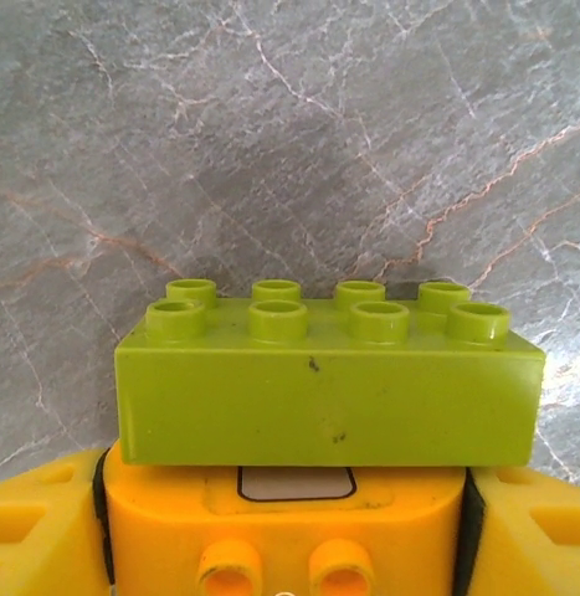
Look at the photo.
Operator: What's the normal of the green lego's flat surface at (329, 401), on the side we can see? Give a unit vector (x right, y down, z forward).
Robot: x=0.03, y=0.20, z=-0.98
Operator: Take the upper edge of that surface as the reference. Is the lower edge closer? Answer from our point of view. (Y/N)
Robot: N
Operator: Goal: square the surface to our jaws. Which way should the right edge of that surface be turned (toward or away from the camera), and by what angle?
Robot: turn it 1 degree toward the camera
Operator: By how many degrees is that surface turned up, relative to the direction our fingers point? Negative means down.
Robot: 14
